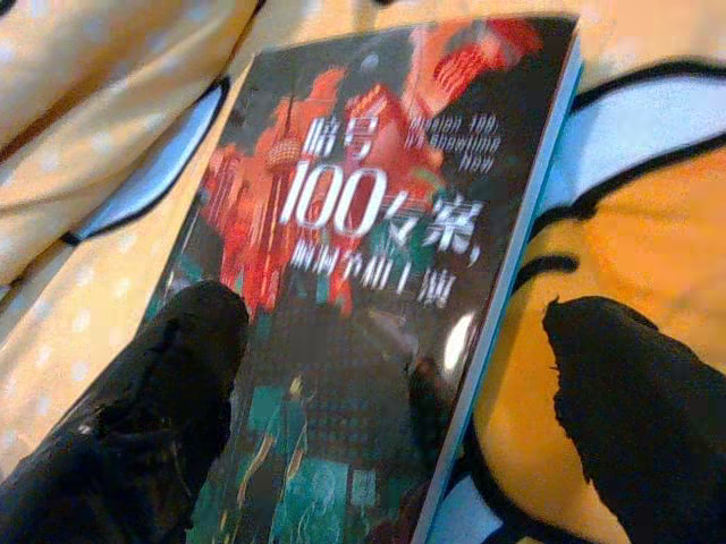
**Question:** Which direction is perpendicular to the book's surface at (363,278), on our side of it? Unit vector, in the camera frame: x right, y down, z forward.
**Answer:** (-0.52, -0.28, -0.81)

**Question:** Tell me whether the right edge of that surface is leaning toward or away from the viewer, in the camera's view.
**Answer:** Toward.

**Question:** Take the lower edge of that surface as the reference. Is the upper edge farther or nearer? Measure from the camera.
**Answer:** Farther.

